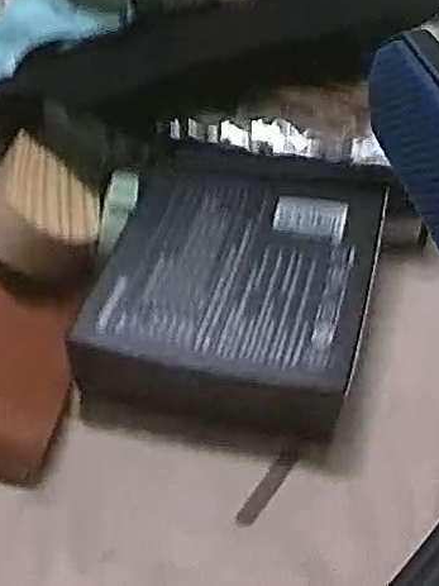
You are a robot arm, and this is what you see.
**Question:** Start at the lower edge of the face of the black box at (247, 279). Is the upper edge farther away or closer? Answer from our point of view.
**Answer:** Farther away

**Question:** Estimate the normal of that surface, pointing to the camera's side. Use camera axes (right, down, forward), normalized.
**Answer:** x=-0.02, y=-0.58, z=-0.81

